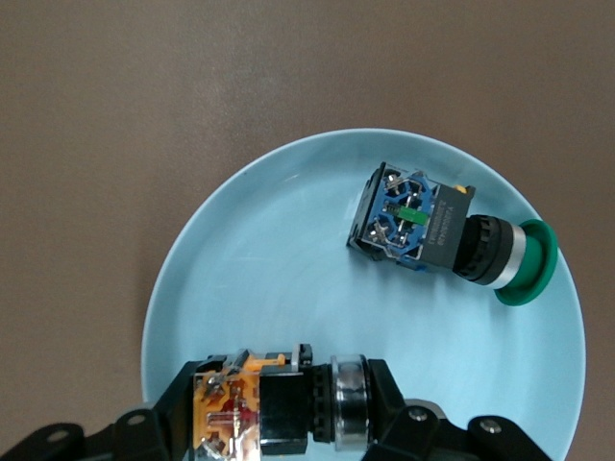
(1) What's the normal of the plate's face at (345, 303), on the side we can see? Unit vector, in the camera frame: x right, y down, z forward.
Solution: (0.11, -0.08, -0.99)
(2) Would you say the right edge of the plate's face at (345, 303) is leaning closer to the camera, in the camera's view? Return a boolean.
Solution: false
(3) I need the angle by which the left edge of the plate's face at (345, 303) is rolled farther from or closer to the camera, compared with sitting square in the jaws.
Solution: closer to the camera by 7°
